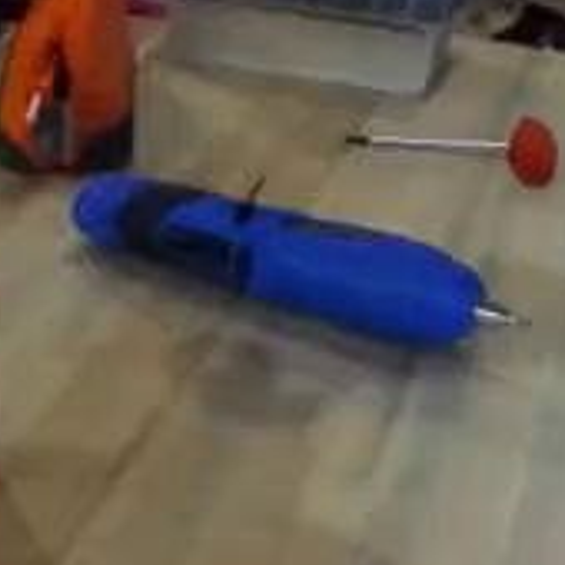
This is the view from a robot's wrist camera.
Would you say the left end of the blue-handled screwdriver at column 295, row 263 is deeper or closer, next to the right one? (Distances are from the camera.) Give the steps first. Ends: left column 75, row 198; right column 521, row 328
Axis, right to left (right, down, forward): [-0.89, -0.27, 0.37]
Result: Deeper.
